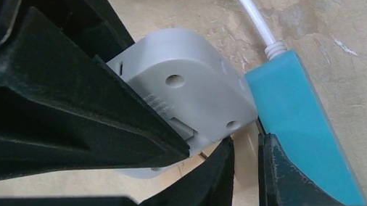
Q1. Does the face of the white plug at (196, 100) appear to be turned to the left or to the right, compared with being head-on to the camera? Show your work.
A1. Normal (right, down, forward): x=0.10, y=0.74, z=-0.66
Result: Right

